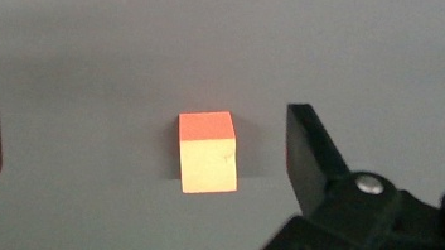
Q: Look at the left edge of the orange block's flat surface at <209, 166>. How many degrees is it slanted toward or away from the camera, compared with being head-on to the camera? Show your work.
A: Normal (right, down, forward): (0.10, 0.45, -0.89)
Result: 5° toward
